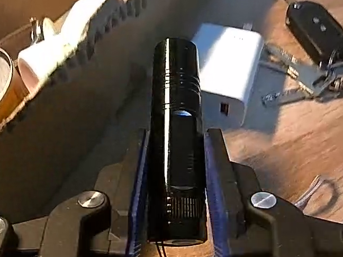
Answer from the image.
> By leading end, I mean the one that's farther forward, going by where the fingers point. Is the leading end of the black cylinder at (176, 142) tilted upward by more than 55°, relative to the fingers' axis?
No
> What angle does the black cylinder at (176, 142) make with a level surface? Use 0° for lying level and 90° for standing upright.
7°
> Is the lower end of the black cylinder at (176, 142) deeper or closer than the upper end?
Closer
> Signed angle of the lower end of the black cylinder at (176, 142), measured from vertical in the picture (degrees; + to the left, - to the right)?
0
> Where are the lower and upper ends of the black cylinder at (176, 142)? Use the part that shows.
(176, 245) and (175, 38)
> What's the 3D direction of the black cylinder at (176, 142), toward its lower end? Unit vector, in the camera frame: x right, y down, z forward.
x=0.00, y=0.91, z=-0.42
